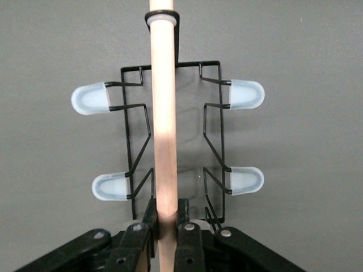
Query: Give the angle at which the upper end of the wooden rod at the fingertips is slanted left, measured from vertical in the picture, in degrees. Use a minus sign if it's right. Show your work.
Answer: Ends: upper (162, 20); lower (167, 271)
Result: 1
